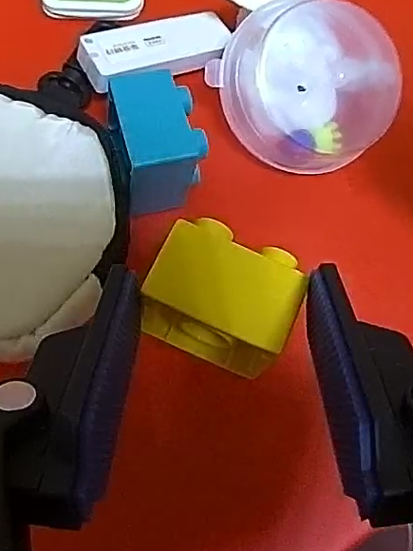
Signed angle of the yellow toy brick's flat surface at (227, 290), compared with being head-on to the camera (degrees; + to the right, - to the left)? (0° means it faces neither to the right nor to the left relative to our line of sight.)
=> 9
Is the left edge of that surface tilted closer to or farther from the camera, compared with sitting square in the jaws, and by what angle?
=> 7° closer
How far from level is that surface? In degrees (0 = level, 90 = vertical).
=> 2°
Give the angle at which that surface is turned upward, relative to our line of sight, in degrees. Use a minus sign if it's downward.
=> 17
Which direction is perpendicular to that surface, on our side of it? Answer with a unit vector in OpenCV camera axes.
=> (0.12, -0.32, -0.94)
